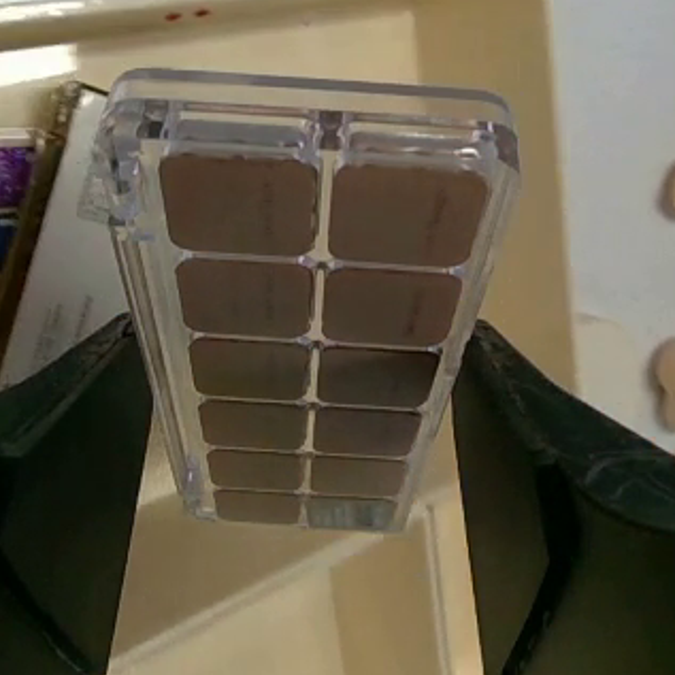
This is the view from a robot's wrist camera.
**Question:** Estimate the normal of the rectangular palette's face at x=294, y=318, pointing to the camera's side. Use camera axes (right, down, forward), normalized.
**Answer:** [0.00, 0.83, -0.56]

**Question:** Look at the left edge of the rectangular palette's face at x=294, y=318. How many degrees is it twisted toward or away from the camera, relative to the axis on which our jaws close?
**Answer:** 0 deg

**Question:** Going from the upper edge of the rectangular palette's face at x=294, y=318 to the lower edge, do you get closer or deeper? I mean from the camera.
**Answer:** deeper

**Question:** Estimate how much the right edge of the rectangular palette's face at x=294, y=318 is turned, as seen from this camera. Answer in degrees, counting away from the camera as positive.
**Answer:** -3

